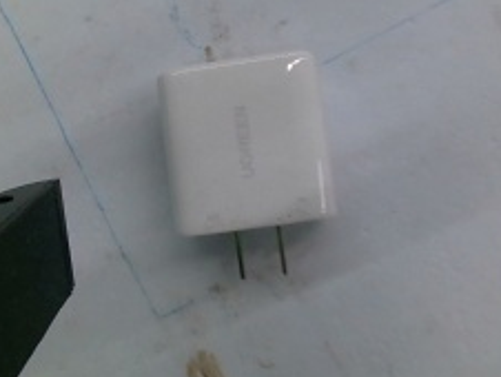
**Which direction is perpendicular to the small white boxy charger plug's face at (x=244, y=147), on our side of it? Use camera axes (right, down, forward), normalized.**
(-0.07, -0.05, -1.00)

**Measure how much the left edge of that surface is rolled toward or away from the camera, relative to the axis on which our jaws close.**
5 deg away

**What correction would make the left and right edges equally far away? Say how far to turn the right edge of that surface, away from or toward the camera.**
turn it 5 deg away from the camera

